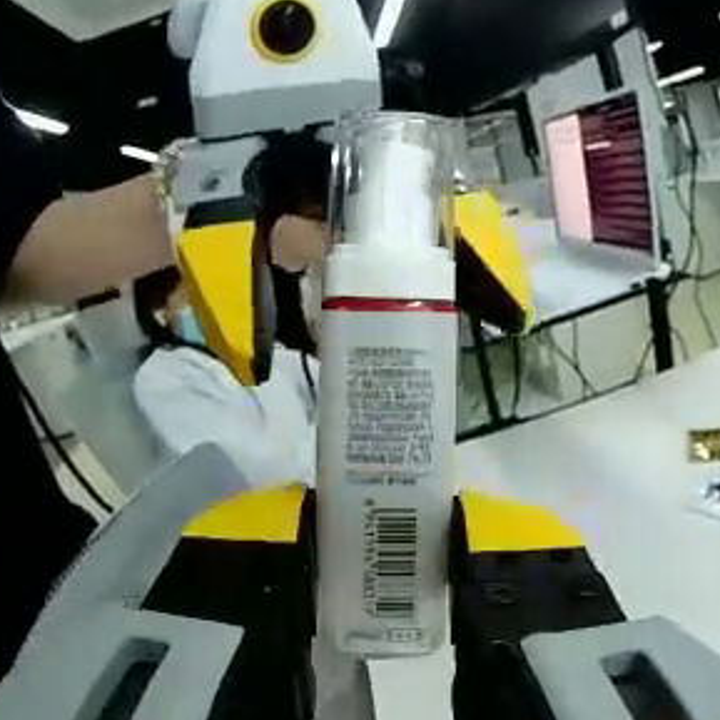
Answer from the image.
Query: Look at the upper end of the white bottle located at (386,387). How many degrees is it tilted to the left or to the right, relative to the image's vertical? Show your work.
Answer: Ends: upper (392,113); lower (382,657)
Result: 1 degree to the right
